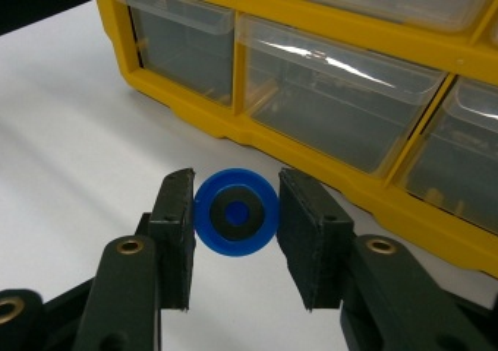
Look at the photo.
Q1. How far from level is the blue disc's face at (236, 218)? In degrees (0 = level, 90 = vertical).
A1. 47°

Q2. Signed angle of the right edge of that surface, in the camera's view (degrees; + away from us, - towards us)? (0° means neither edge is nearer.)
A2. 8

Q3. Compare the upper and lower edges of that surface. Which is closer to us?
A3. the upper edge

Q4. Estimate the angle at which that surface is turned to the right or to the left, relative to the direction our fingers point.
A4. to the right by 3°

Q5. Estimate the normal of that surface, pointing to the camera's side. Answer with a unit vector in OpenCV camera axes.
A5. [0.17, 0.10, -0.98]

